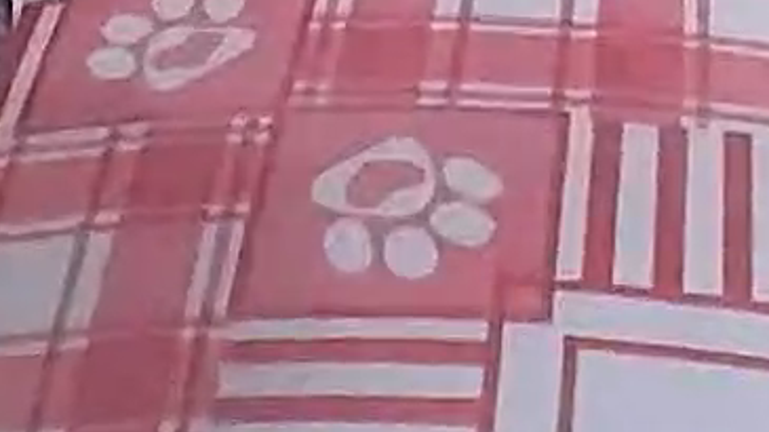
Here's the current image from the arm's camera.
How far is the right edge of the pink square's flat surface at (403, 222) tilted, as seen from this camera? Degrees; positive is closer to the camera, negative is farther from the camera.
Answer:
6
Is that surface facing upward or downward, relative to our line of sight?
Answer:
Upward.
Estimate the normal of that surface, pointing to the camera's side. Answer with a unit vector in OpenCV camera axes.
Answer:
[-0.09, -0.62, -0.78]
